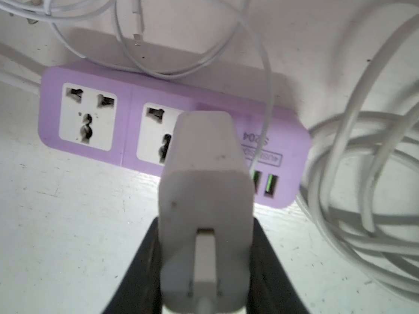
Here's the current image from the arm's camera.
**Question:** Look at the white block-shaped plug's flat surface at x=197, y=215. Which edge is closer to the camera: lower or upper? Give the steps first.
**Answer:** Normal (right, down, forward): x=0.01, y=0.42, z=-0.91
Result: Upper

